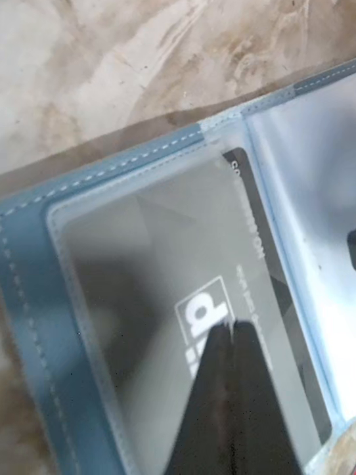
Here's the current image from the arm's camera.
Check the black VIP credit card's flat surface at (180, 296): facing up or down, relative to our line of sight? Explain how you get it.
Normal (right, down, forward): [0.43, 0.10, -0.90]
Result: Down.
